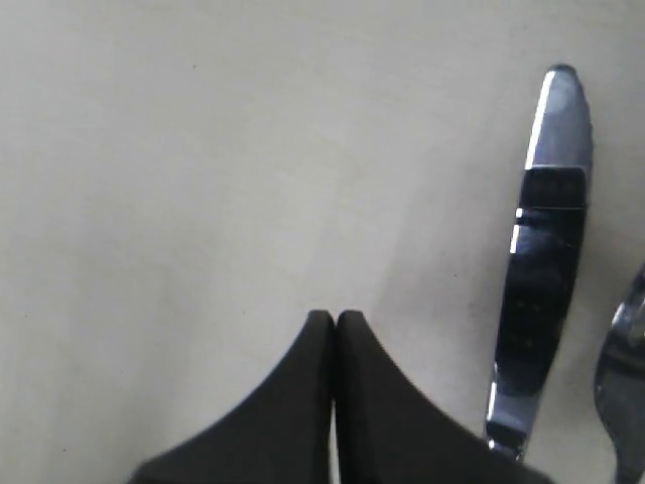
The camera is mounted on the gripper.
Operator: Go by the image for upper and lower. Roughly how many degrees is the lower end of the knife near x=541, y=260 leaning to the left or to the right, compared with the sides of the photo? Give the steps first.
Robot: Ends: lower x=509, y=457; upper x=574, y=65
Result: Left by 9 degrees
